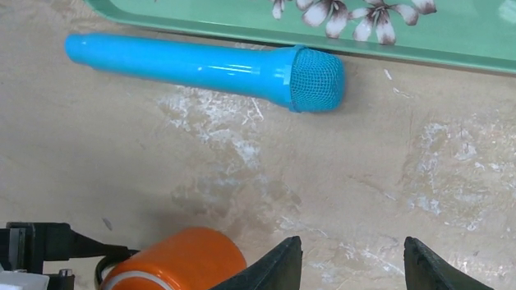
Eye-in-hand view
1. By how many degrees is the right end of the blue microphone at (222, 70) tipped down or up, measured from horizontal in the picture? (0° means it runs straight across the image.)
8 deg down
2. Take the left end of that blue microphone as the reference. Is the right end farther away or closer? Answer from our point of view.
closer
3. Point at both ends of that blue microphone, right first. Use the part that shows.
(344, 87) and (65, 47)
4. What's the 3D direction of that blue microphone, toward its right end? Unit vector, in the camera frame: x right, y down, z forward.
[0.86, 0.16, -0.48]
